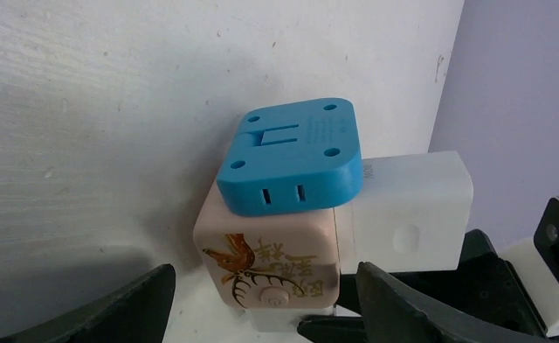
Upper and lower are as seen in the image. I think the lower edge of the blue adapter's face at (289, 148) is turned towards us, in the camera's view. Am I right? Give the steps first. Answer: Normal (right, down, forward): x=-0.19, y=-0.84, z=-0.51
Result: yes
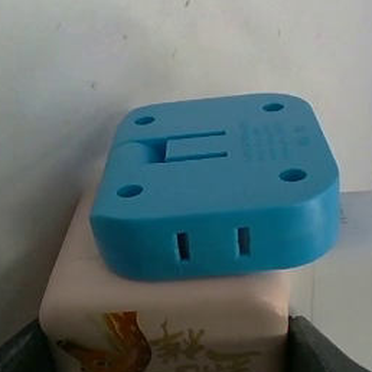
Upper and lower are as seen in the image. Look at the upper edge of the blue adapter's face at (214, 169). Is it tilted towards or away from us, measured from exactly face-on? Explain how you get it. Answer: Normal (right, down, forward): x=-0.11, y=-0.86, z=-0.51
Result: away from us
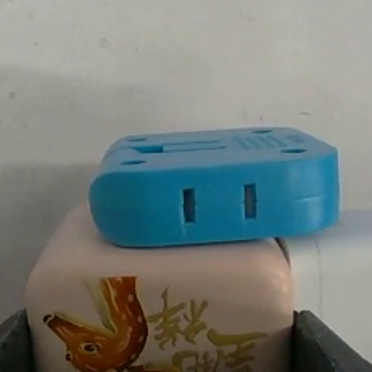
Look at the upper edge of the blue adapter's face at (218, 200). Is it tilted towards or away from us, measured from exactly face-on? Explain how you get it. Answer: Normal (right, down, forward): x=0.11, y=0.18, z=-0.98
Result: towards us
